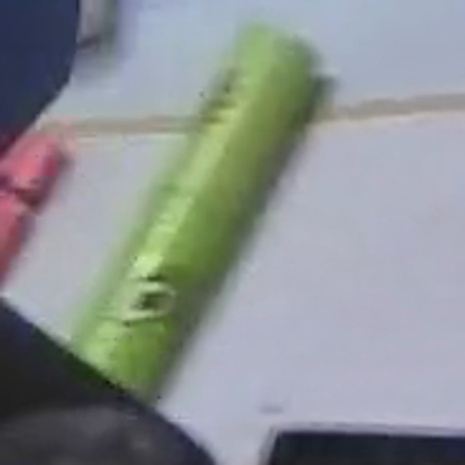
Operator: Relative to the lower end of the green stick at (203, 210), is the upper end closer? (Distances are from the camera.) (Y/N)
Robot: N
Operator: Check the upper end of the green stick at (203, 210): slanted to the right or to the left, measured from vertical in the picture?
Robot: to the right
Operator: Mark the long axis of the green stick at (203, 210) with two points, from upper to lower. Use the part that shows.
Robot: (297, 39) and (109, 381)
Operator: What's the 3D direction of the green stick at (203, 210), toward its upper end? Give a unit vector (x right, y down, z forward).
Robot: [0.46, -0.85, 0.26]
